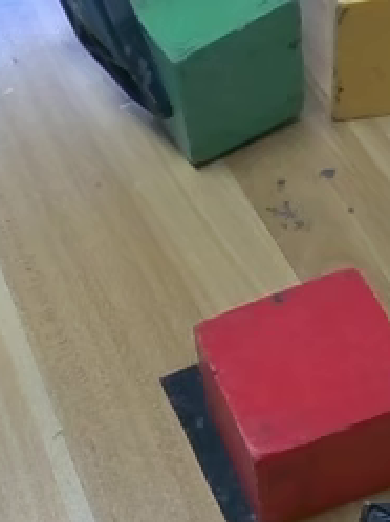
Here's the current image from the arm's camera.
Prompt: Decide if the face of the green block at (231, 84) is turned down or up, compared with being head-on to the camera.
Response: Down

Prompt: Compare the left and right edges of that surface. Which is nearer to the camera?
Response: Left

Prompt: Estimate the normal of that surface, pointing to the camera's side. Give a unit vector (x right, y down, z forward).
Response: (0.43, 0.61, -0.66)

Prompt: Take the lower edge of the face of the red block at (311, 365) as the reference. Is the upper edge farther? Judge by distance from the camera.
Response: Yes

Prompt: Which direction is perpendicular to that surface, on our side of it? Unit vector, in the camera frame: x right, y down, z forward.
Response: (-0.12, -0.64, -0.76)

